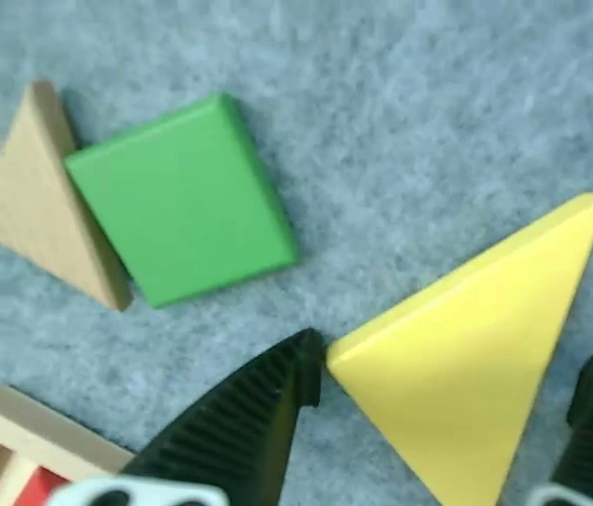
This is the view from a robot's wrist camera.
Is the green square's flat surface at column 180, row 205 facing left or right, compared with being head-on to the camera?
Left.

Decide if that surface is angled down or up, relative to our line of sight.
Down.

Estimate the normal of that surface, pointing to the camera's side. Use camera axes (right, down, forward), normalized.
x=-0.15, y=0.38, z=-0.91

